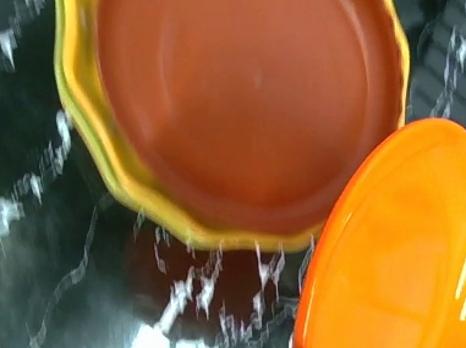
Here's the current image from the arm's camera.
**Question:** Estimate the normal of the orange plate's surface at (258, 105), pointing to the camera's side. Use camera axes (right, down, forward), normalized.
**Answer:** [0.33, -0.11, -0.94]

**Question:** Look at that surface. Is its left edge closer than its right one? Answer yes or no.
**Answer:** Yes.

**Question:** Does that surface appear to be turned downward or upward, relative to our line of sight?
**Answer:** Up.

